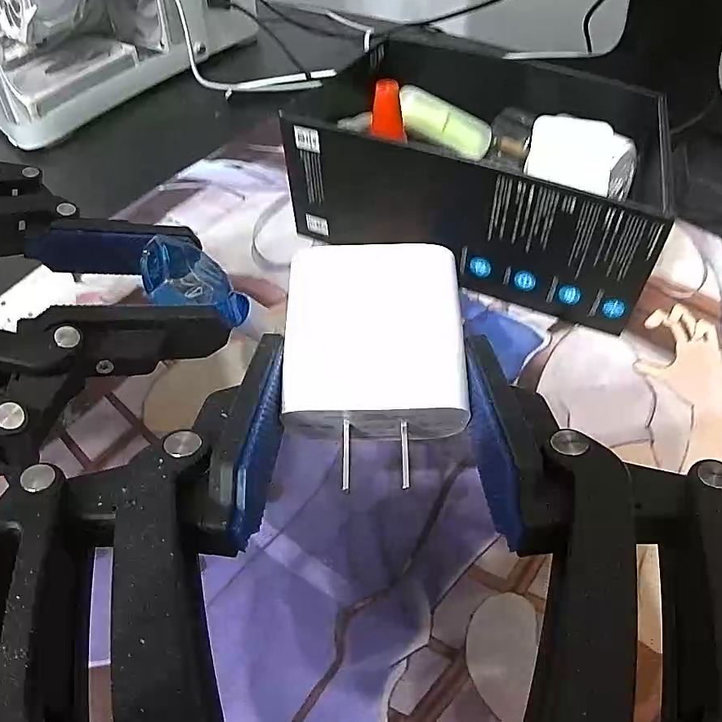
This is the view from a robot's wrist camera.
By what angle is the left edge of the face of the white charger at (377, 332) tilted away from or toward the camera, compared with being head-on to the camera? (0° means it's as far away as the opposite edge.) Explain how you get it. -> Normal (right, down, forward): x=-0.09, y=-0.41, z=-0.91
Result: 4° away from the camera
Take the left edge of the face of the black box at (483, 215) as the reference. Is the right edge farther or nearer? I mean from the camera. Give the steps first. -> Normal (right, down, forward): x=-0.45, y=0.75, z=-0.48
Result: nearer
